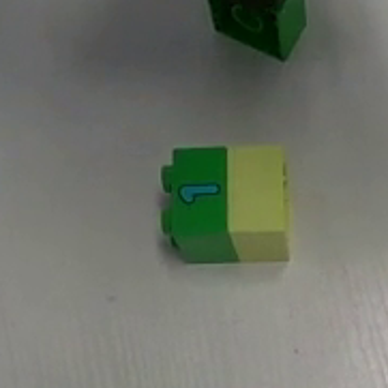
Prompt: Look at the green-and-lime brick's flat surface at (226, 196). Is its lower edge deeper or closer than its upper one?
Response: closer

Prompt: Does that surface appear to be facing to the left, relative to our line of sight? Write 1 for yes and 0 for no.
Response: 1

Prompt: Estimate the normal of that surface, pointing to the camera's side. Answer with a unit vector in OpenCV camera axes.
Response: x=-0.17, y=-0.38, z=-0.91

